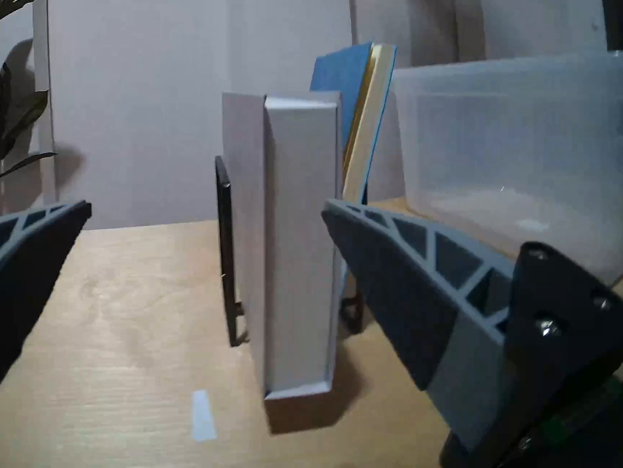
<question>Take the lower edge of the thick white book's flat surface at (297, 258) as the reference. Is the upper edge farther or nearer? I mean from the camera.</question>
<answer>nearer</answer>
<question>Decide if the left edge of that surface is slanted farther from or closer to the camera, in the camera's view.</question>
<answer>closer</answer>
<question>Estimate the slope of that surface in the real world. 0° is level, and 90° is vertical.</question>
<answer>89°</answer>
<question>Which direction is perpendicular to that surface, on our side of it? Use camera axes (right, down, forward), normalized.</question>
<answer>x=0.35, y=0.36, z=-0.86</answer>
